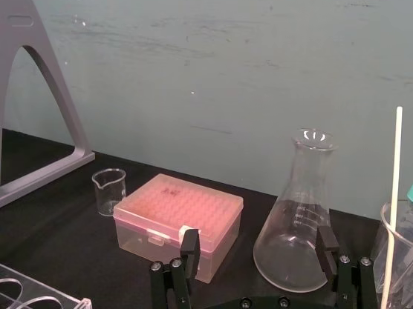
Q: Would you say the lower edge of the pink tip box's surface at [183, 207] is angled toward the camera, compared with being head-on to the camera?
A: yes
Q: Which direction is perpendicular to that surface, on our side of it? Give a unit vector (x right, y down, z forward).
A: x=0.03, y=-0.87, z=-0.49
